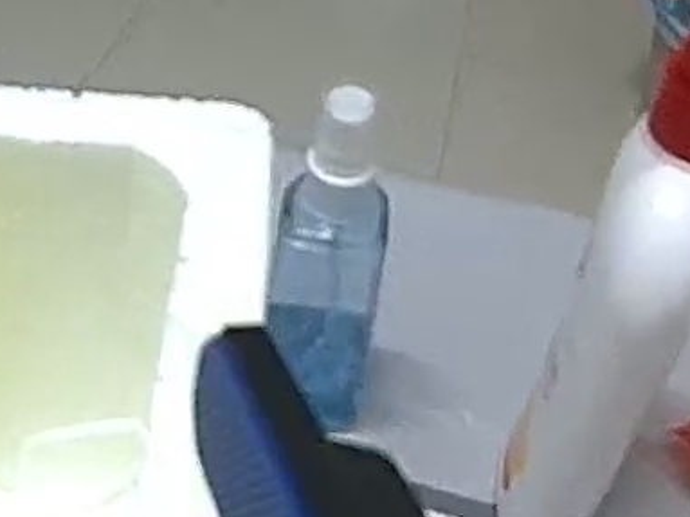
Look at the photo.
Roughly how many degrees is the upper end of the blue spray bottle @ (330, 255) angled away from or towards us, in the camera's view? 40 degrees towards
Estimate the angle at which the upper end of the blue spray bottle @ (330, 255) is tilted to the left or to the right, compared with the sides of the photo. 4 degrees right
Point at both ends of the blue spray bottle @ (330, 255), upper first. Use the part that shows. (340, 83) and (314, 426)
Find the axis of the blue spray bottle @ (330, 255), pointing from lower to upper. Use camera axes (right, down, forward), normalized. (0.06, -0.78, -0.62)
